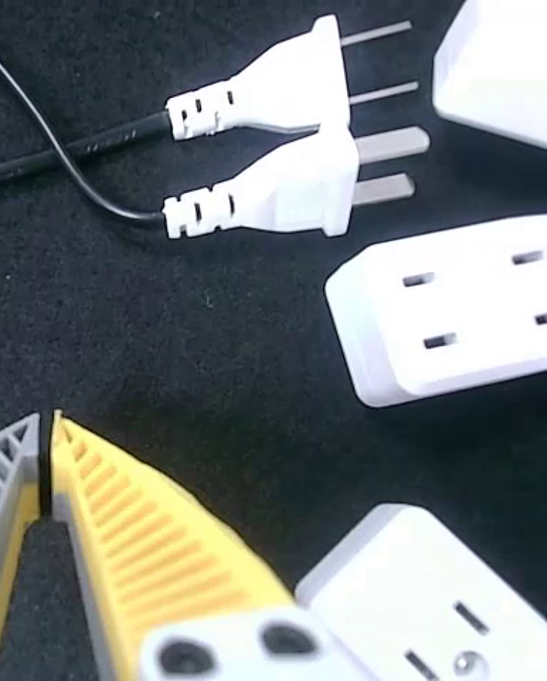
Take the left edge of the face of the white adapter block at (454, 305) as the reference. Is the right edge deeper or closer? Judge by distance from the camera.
Deeper
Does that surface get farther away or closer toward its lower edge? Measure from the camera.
Closer
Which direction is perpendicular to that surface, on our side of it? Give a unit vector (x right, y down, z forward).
(0.23, -0.17, -0.96)
